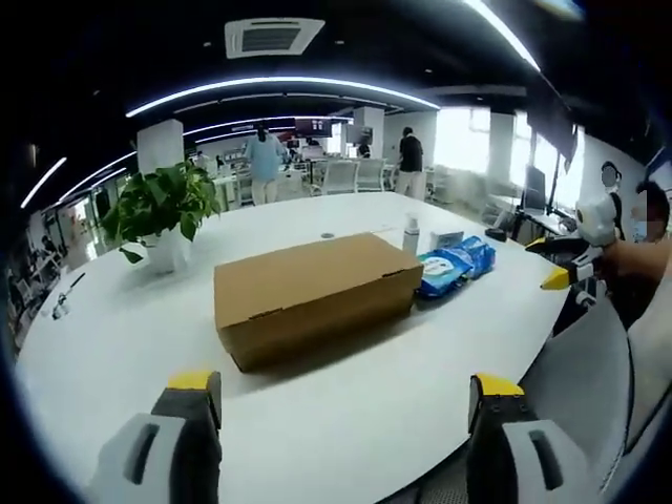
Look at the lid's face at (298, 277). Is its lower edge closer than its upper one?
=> yep
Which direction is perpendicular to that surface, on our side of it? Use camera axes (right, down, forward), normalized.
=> x=-0.02, y=-0.90, z=-0.44
